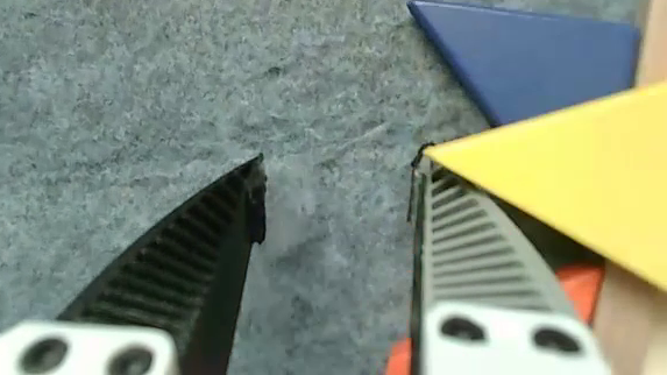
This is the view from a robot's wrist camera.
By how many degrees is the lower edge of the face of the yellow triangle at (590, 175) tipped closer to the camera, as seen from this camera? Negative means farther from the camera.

-2

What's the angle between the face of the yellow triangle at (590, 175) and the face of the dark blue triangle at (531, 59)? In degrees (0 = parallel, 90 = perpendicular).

4 deg.

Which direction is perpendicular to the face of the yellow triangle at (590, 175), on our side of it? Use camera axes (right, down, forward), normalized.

x=-0.12, y=0.06, z=-0.99

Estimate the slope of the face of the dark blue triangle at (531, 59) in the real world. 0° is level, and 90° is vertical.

1 deg.

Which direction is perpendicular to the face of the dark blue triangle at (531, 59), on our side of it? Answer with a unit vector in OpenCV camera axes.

x=-0.19, y=0.10, z=-0.98

